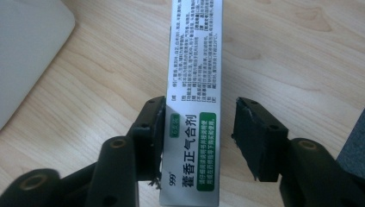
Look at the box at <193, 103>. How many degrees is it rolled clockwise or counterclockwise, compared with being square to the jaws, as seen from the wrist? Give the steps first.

Ends: upper <196, 0>; lower <190, 206>
Axis, lower to upper (right, down, forward): x=0.04, y=-0.99, z=0.14
Fingers: x=-0.01, y=-0.31, z=0.95
Result: 2° clockwise

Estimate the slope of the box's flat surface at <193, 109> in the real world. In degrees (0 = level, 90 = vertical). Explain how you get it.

Normal (right, down, forward): x=-0.08, y=-0.15, z=-0.99
Up: x=-0.05, y=-0.14, z=-0.99
Result: 2°

